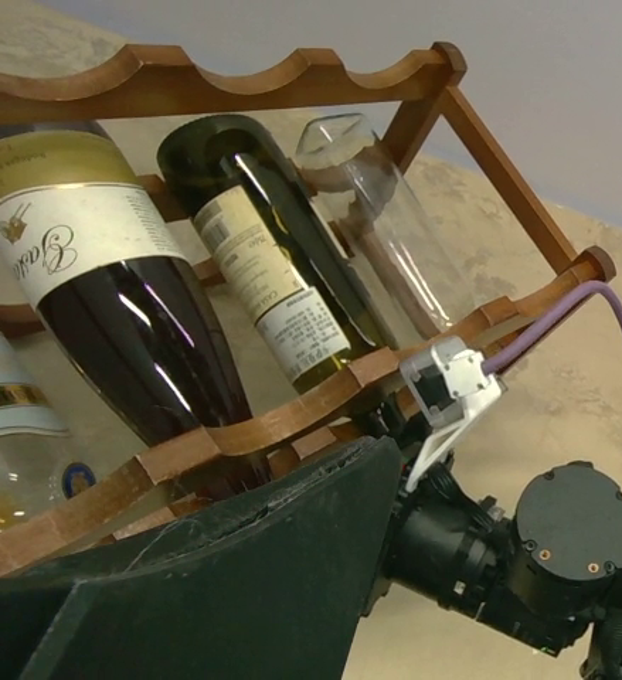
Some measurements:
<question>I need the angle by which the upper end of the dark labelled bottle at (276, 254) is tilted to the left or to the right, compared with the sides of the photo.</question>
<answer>30° left</answer>
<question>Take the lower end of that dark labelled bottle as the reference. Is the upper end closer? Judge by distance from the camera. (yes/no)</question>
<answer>no</answer>
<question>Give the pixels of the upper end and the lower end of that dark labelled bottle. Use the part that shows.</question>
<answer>(199, 119) and (344, 371)</answer>
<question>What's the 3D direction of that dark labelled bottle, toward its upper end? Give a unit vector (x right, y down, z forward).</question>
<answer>(-0.45, -0.86, 0.24)</answer>
